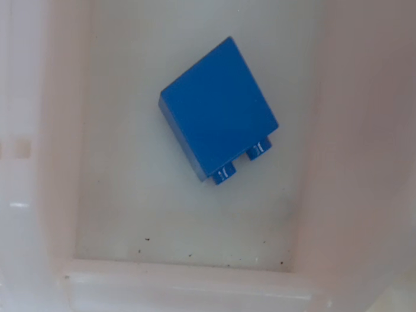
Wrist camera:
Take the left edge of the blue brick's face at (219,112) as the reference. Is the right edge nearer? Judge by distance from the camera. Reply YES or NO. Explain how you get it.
Normal (right, down, forward): (0.16, -0.20, -0.97)
Result: NO
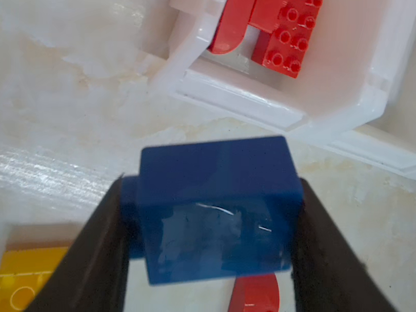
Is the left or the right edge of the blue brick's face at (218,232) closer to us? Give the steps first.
Normal (right, down, forward): (0.09, 0.68, -0.73)
Result: Left
